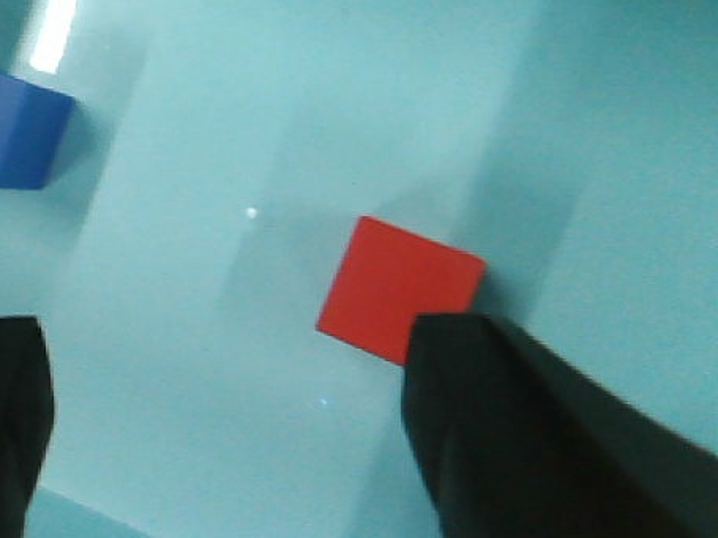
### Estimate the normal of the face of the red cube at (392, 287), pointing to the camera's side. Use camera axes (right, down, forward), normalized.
x=-0.06, y=0.00, z=-1.00

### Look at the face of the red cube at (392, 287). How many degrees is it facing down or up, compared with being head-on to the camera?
1° down

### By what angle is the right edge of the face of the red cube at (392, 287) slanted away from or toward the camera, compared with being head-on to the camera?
1° toward

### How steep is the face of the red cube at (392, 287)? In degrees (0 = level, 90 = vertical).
3°

